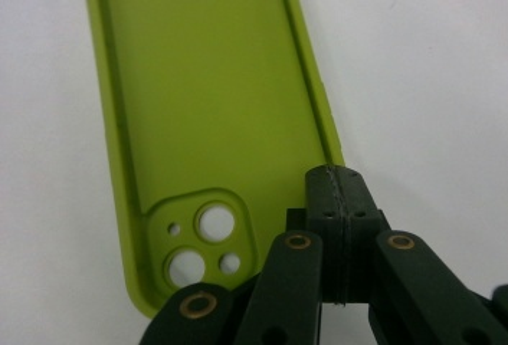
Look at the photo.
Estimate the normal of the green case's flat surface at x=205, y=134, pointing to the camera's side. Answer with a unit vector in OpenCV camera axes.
x=-0.09, y=-0.18, z=-0.98
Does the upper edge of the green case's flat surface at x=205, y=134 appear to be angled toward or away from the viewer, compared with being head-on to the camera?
Away from the viewer.
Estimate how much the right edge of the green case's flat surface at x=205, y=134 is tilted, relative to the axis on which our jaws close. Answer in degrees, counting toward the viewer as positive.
-4
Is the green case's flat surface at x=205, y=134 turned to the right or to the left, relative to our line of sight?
To the left.
